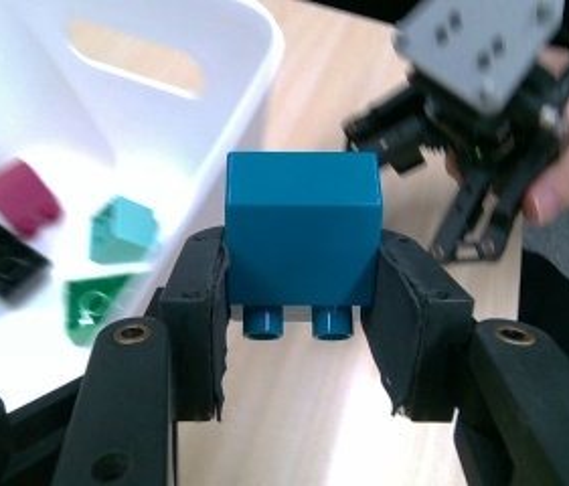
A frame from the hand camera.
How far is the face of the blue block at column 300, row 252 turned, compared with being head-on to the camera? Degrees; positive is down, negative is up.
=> 19
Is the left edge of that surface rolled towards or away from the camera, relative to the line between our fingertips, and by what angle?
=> 0 degrees
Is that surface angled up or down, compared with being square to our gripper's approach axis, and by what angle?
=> 1 degree up
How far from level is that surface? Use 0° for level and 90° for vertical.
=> 50 degrees
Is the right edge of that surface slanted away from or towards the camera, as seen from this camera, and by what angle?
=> 6 degrees away from the camera
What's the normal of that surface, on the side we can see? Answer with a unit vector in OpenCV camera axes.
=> (0.06, 0.31, -0.95)
